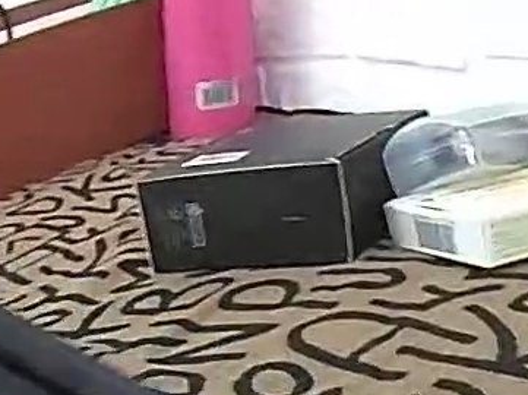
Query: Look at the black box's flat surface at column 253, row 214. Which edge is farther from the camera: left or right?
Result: The left edge.
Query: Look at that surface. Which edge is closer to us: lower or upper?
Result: The upper edge.
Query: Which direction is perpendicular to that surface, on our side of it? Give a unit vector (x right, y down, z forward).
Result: [-0.47, 0.25, -0.85]
